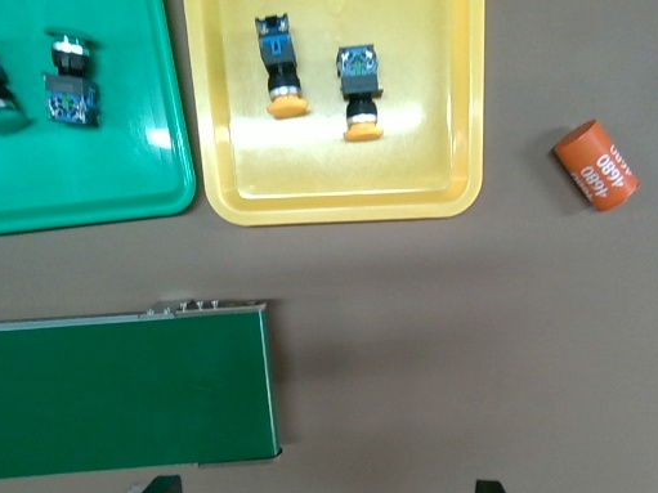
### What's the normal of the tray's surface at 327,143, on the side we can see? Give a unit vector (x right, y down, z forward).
(-0.02, 0.11, -0.99)

